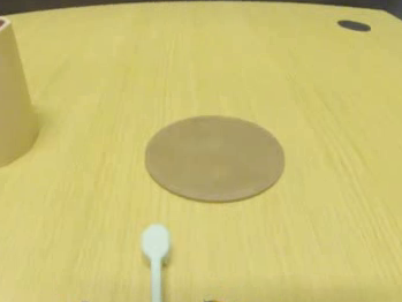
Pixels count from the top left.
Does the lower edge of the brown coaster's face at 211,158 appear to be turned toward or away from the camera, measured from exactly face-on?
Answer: Toward the camera
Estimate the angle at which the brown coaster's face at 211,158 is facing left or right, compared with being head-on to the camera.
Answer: 2° right
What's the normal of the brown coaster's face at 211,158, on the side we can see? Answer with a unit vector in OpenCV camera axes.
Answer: [0.01, -0.77, -0.64]
